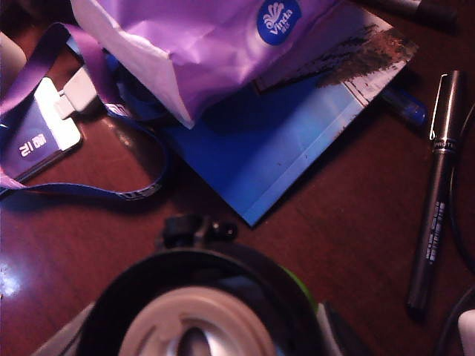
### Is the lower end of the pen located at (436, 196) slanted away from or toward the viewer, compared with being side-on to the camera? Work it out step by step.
Ends: lower (416, 319); upper (456, 70)
Axis, upper to lower (right, down, forward): [-0.29, 0.93, -0.23]
Result: toward

